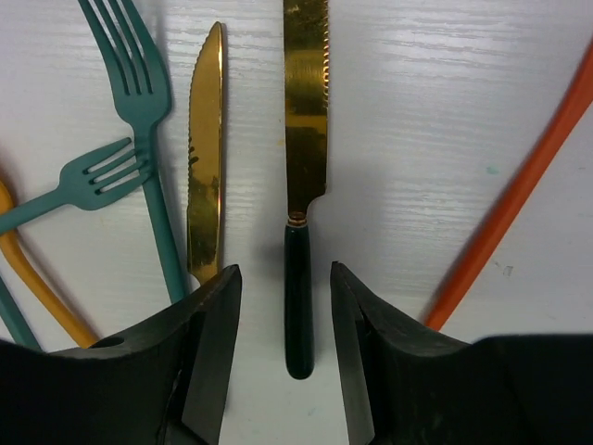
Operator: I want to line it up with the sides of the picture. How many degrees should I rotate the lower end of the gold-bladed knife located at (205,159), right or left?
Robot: Turn it 2° right.
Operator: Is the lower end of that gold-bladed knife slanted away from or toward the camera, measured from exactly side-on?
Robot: Away from the camera.
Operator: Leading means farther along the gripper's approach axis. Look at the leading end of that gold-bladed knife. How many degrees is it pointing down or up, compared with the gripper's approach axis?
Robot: 62° up.
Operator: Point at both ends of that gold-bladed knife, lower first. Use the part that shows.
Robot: (202,284) and (210,21)
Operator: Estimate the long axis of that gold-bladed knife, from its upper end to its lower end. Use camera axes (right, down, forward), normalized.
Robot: [-0.12, 0.92, 0.37]
